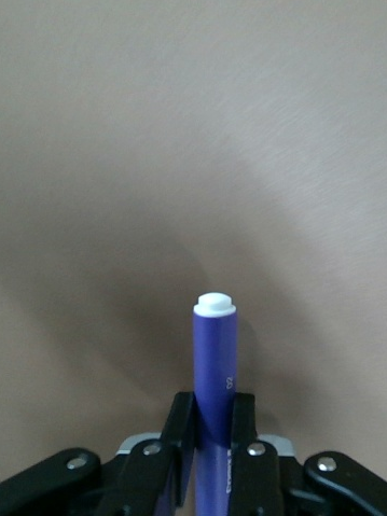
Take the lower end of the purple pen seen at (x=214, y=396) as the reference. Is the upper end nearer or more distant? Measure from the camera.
Nearer.

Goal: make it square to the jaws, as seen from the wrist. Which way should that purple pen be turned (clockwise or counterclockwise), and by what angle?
Turn it 2° counterclockwise.

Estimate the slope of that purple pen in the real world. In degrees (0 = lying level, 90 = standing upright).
4°.

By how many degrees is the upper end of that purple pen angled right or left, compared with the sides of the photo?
1° right.

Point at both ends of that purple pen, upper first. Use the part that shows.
(x=215, y=293) and (x=213, y=515)

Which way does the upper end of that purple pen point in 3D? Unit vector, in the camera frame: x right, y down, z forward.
x=0.00, y=-0.98, z=-0.18

